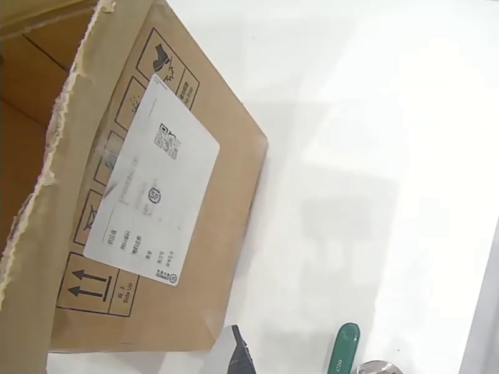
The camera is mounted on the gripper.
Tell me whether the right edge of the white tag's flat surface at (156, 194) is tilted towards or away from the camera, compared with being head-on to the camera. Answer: away
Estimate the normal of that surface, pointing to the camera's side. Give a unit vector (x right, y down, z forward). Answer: [0.86, 0.05, -0.51]
